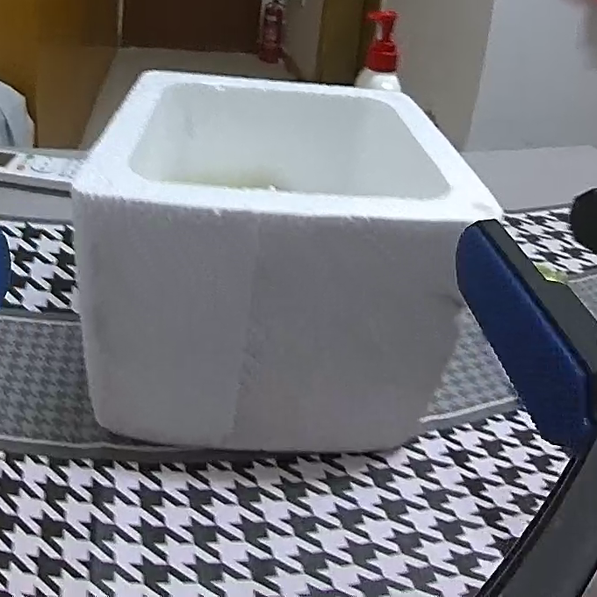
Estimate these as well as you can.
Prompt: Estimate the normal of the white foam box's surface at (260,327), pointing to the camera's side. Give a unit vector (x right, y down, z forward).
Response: [0.09, 0.64, -0.76]

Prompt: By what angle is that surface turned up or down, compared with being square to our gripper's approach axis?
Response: 0°

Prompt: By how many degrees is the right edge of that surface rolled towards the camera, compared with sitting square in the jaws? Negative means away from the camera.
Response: 2

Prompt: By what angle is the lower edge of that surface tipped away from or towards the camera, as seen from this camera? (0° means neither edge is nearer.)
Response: 43° away

